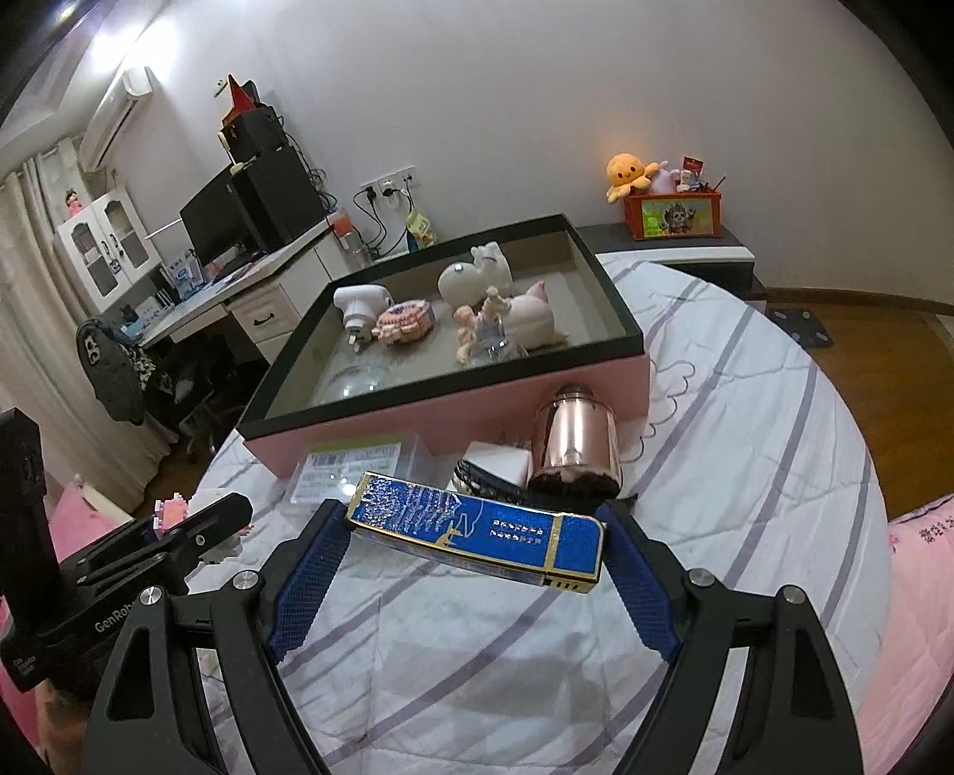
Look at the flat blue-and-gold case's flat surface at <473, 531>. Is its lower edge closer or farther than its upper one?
Closer.
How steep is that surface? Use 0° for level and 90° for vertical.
15°.
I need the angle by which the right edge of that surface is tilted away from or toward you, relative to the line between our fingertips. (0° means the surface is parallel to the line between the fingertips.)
Toward by 3°.
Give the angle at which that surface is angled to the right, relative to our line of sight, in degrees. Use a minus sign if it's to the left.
-2
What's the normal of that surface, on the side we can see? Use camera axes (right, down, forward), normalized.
x=-0.03, y=-0.72, z=-0.69
